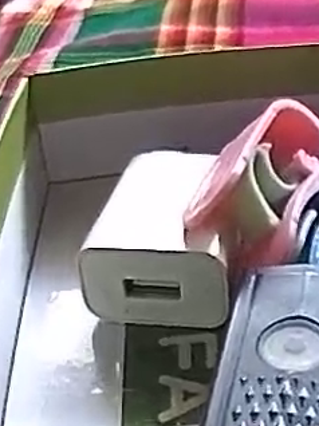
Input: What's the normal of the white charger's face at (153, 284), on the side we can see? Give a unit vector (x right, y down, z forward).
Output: (-0.25, 0.55, -0.80)
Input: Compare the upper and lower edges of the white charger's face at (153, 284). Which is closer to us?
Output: The upper edge
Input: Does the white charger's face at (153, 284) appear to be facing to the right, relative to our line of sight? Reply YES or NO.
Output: NO
